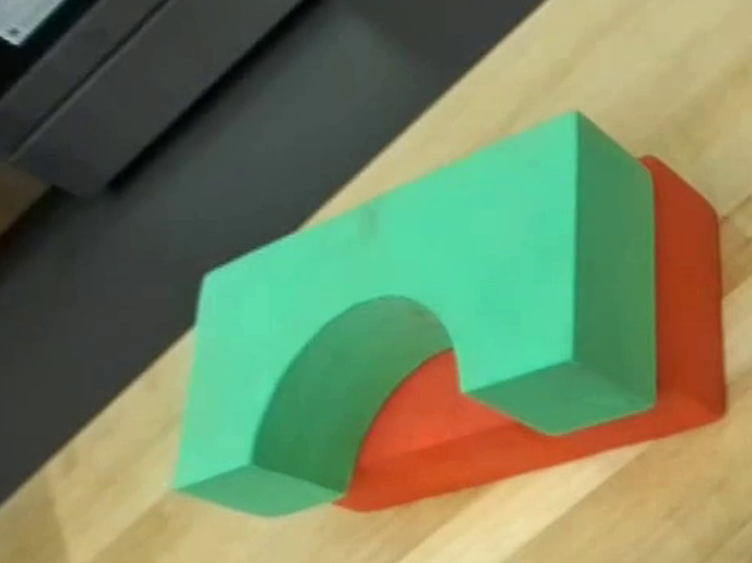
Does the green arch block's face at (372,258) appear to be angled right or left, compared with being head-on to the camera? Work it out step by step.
Normal (right, down, forward): x=-0.72, y=-0.39, z=-0.57
Result: left

